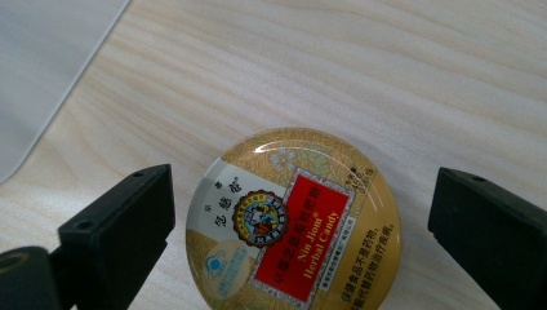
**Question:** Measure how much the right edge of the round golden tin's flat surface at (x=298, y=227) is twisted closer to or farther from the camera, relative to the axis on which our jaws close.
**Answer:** closer to the camera by 2°

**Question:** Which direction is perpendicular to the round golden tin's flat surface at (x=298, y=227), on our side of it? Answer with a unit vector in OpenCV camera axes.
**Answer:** [-0.03, -0.11, -0.99]

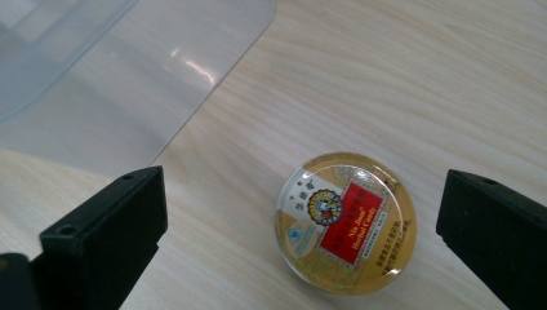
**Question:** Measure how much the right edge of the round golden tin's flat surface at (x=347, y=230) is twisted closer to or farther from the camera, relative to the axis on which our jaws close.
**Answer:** closer to the camera by 1°

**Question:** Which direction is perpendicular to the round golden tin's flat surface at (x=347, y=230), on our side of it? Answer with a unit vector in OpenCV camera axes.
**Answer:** [-0.01, -0.28, -0.96]

